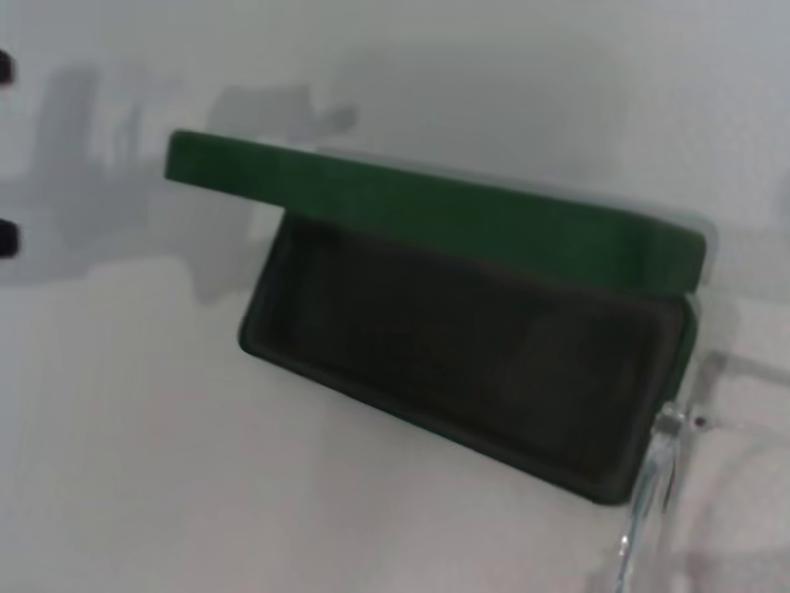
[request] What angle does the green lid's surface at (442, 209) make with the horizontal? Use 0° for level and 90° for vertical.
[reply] 7°
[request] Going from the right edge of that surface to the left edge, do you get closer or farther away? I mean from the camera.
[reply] Farther away
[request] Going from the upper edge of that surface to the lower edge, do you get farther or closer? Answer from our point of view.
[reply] Closer
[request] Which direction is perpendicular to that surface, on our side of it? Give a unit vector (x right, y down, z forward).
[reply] [-0.51, -0.14, -0.85]
